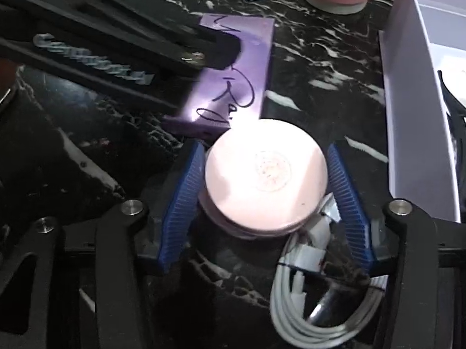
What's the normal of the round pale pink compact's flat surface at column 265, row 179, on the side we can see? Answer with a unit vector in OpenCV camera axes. (-0.07, -0.34, -0.94)
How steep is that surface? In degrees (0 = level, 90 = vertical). 2 degrees.
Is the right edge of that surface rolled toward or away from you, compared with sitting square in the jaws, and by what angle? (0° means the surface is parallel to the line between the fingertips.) Away from me by 1 degree.
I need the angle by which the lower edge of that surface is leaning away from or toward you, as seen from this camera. Toward me by 19 degrees.
